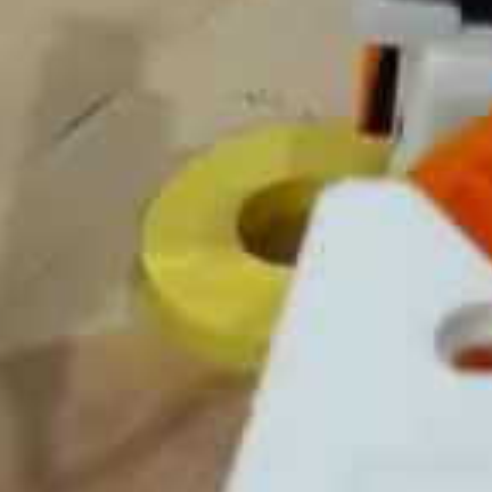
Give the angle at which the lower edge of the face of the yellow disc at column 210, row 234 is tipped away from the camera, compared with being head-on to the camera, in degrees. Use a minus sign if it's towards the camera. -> -45
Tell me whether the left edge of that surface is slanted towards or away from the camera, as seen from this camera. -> away
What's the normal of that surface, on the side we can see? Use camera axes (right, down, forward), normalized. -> (-0.11, -0.69, -0.72)
